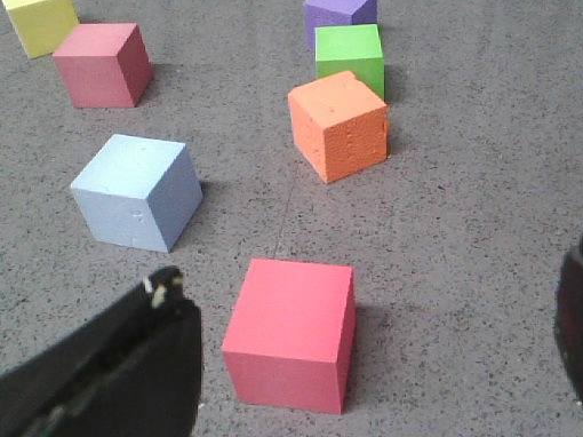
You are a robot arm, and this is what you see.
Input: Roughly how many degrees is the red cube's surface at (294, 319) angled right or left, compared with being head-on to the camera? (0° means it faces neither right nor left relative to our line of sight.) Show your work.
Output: Normal (right, down, forward): (-0.11, -0.66, -0.74)
Result: 8° left
